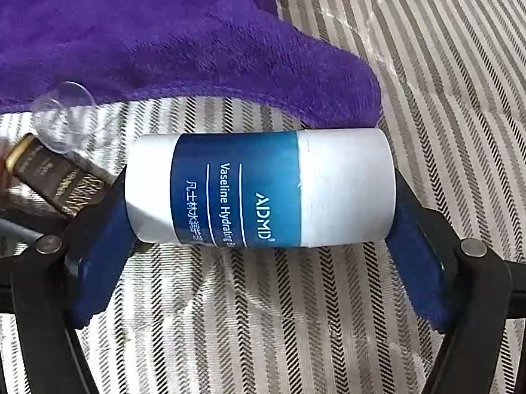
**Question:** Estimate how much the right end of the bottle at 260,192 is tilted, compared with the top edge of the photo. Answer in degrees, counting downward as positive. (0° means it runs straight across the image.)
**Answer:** -1

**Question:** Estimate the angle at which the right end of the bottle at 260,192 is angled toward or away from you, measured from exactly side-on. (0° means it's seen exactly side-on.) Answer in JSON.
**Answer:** {"direction": "toward", "degrees": 4}

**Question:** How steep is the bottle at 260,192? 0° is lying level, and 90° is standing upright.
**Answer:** 0°

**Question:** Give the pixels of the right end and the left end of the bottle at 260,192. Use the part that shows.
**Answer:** 395,183 and 125,190

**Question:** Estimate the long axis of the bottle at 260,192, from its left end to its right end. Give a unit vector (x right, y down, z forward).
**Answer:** x=1.00, y=-0.03, z=-0.06

